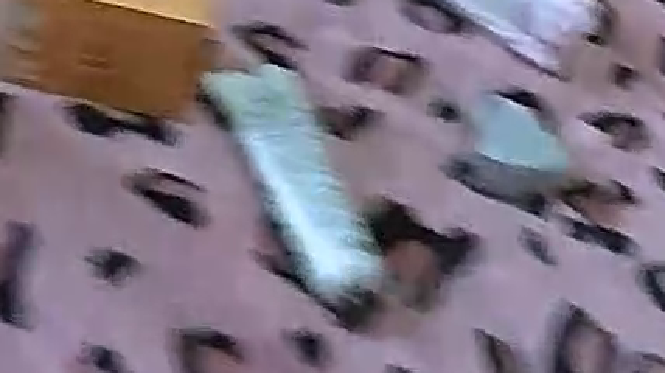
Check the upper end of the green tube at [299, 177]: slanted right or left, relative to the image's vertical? Left
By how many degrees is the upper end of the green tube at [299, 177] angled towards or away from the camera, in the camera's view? Away from the camera by 34°
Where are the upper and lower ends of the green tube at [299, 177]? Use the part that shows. [242, 56] and [352, 301]
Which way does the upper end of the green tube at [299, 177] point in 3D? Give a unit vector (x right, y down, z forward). x=-0.37, y=-0.76, z=0.53
